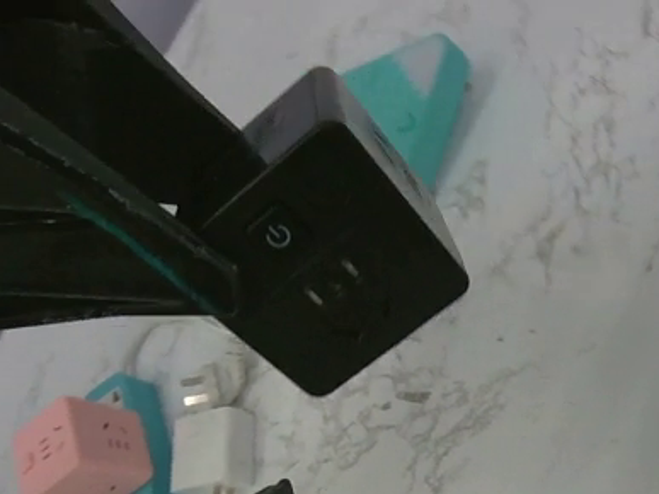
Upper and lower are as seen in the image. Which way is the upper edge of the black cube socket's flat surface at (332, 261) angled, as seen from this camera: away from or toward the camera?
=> Toward.
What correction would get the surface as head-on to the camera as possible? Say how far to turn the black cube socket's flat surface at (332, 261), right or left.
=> Turn it left by 2 degrees.
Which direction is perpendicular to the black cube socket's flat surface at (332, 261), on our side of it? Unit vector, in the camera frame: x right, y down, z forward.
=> x=0.02, y=0.39, z=-0.92
